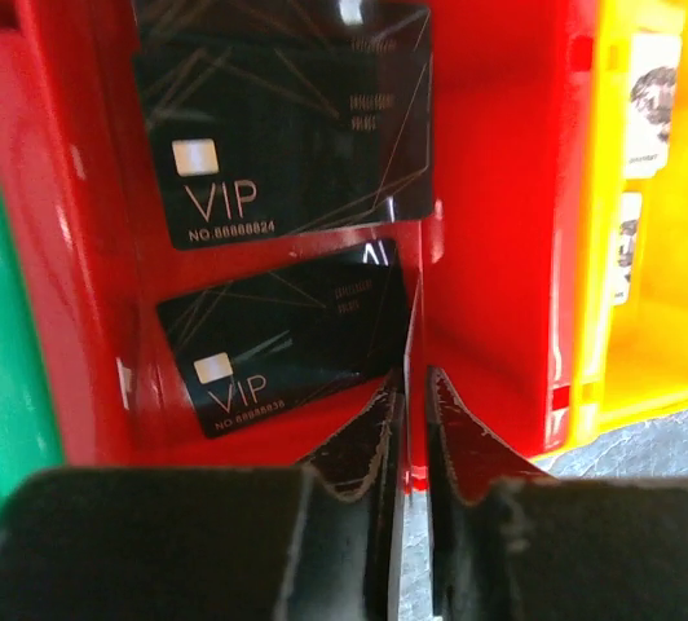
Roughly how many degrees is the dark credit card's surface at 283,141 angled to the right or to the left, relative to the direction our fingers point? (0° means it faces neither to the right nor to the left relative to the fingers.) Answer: right by 29 degrees
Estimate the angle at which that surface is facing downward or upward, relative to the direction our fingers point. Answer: up by 32 degrees
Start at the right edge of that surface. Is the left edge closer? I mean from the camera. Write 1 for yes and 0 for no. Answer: 1
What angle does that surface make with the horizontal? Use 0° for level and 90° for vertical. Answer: 2 degrees
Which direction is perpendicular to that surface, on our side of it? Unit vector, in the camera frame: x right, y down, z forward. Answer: x=0.30, y=0.26, z=-0.92
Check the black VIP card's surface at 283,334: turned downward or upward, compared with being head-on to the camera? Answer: down
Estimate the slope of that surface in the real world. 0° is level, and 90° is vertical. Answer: 2 degrees
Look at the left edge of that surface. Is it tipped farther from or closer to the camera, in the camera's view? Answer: closer
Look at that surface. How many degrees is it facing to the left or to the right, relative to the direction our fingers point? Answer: right by 29 degrees
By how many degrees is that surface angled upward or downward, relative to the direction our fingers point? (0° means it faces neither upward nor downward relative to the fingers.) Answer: up by 32 degrees
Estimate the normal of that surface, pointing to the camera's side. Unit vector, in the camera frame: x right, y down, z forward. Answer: x=0.30, y=0.26, z=-0.92
